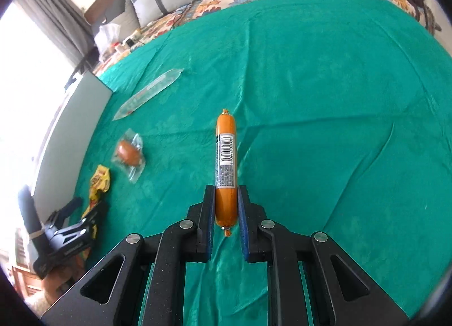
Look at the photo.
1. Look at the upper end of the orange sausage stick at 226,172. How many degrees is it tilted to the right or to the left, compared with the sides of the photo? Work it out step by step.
Ends: upper 225,108; lower 226,236
Result: 0 degrees.
